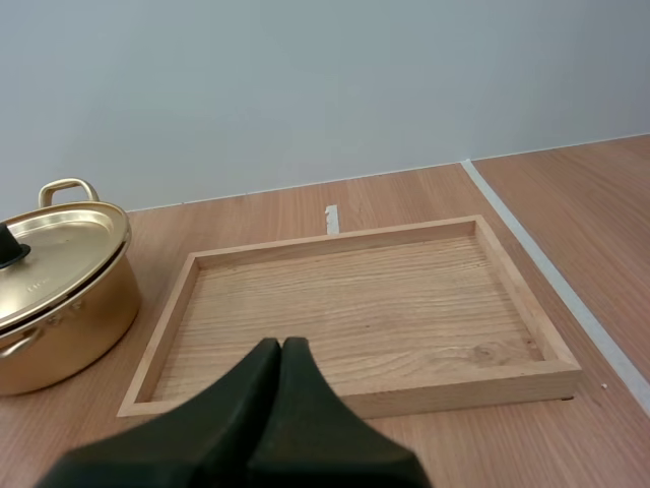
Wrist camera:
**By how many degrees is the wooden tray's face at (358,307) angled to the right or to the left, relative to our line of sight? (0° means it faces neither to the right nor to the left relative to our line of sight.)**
to the left by 7°

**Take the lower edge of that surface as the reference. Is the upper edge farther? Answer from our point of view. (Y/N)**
Y

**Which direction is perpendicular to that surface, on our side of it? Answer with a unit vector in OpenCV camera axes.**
(-0.15, -0.80, -0.58)

